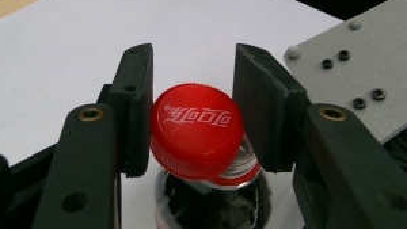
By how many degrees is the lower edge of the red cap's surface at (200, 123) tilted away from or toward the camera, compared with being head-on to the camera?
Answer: 33° toward the camera
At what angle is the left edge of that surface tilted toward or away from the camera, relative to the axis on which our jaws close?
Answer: 2° toward the camera
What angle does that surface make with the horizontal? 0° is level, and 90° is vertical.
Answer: 2°
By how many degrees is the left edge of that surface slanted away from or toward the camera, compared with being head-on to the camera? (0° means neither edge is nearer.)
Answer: 7° toward the camera
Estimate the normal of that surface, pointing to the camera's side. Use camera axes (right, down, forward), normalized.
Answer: x=0.12, y=-0.57, z=-0.82
